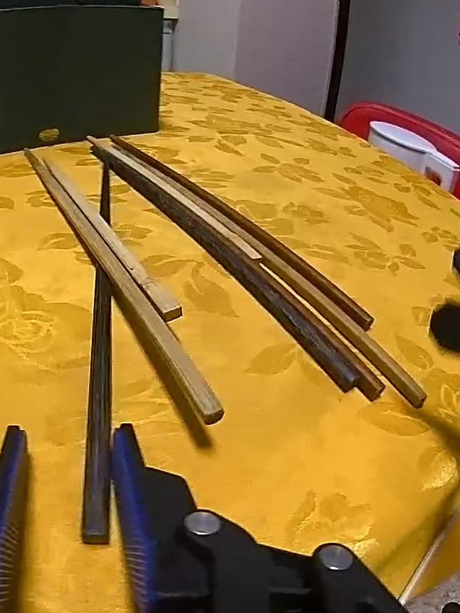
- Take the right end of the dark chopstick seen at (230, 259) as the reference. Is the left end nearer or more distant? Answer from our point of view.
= More distant
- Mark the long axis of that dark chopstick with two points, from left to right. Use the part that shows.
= (91, 145) and (356, 386)
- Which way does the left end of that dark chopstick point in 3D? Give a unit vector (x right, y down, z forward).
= x=-0.57, y=-0.59, z=0.57
